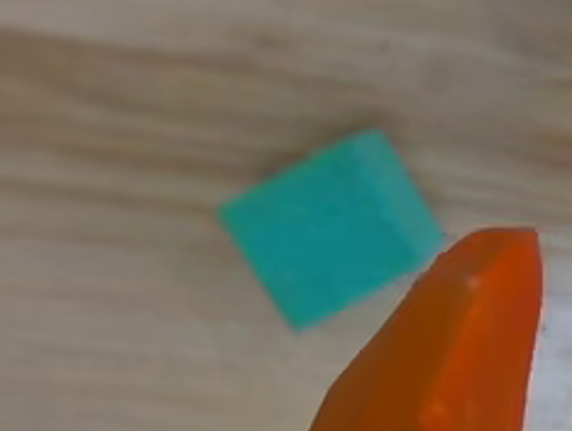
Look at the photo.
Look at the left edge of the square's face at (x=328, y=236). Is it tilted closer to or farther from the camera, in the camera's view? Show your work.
Normal (right, down, forward): [-0.29, 0.12, -0.95]
Result: Farther from the camera
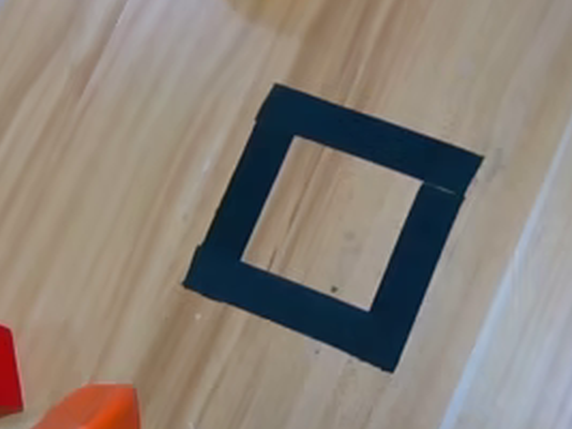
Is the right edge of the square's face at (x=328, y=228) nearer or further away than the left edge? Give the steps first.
Normal (right, down, forward): [-0.23, -0.31, -0.92]
Result: Nearer
